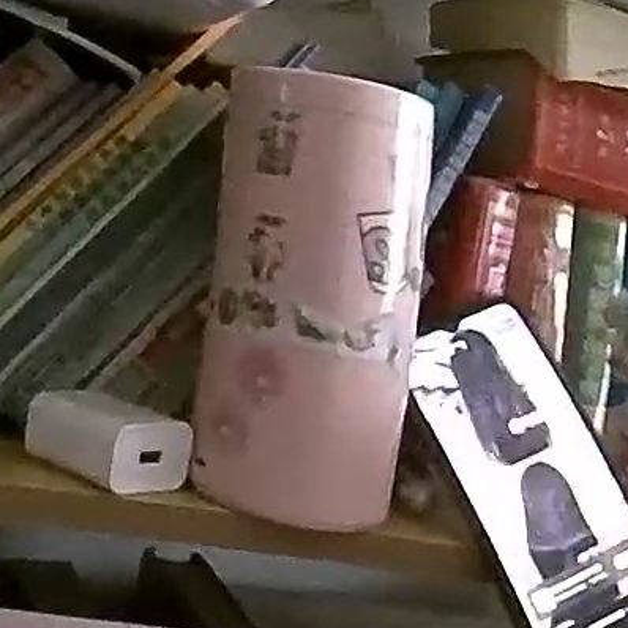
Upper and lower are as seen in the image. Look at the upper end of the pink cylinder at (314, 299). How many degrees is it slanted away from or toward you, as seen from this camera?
4° toward me
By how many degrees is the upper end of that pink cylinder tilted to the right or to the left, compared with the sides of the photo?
5° to the right
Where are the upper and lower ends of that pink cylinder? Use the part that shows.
(323, 72) and (287, 526)
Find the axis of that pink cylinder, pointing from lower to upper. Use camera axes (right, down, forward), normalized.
x=0.12, y=-0.99, z=-0.08
